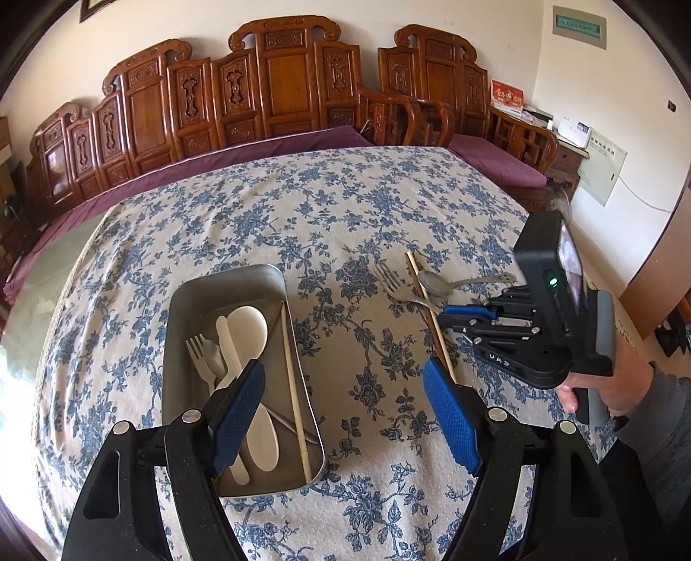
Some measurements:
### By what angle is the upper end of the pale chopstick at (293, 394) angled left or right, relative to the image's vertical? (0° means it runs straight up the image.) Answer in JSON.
{"direction": "left", "degrees": 9}

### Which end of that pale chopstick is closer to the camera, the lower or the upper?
lower

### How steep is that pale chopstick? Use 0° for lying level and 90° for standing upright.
0°

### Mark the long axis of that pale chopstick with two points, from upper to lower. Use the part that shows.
(282, 303) and (310, 483)

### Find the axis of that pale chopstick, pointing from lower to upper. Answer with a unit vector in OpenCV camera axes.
[-0.23, -0.71, 0.66]

